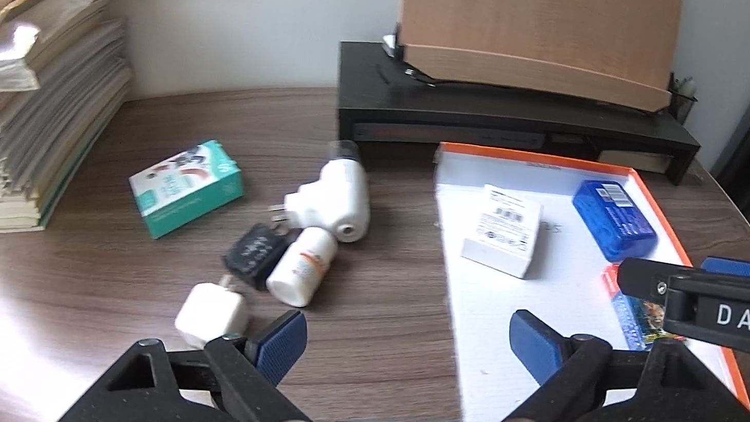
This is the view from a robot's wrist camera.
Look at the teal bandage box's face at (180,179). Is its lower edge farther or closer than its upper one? Closer
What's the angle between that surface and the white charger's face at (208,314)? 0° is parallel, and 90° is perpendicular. 3°
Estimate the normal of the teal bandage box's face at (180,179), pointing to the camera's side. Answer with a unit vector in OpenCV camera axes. x=0.07, y=-0.71, z=-0.70
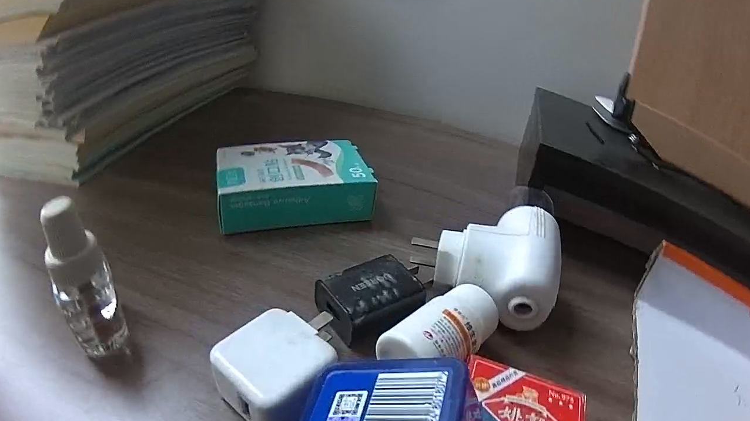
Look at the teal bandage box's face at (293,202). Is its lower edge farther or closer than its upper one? Farther
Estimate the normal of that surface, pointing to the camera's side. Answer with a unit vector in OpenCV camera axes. x=0.31, y=0.48, z=-0.82
